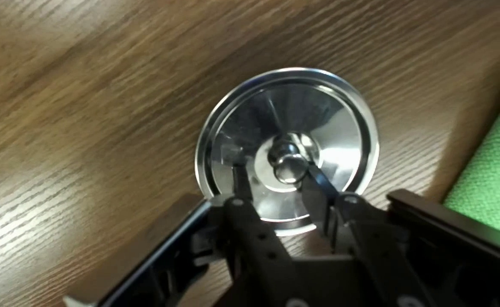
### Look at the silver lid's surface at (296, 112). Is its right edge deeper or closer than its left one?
deeper

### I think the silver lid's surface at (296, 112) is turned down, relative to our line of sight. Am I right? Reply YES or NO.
YES

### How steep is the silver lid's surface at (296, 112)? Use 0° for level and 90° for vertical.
1°

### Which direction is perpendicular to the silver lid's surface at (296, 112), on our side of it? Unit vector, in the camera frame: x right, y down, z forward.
x=0.12, y=0.41, z=-0.90

